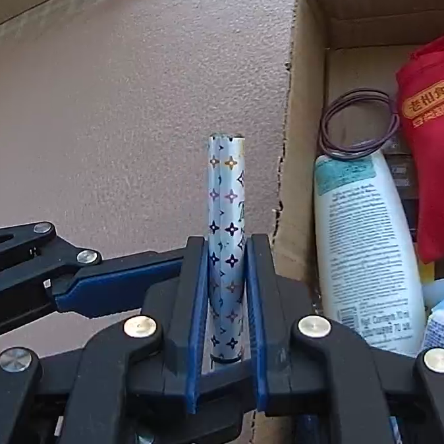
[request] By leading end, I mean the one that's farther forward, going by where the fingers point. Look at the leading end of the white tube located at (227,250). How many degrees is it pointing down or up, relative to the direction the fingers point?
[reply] Up by 67 degrees.
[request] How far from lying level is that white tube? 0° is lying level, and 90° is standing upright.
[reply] 18 degrees.
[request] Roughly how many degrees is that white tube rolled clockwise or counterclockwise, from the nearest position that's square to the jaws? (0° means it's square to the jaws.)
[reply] Counterclockwise by 1 degree.
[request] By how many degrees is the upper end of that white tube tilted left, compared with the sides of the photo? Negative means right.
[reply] 1
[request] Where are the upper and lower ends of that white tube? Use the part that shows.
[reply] (225,133) and (228,367)
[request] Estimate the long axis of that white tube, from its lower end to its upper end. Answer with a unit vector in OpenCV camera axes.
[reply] [-0.01, -1.00, -0.05]
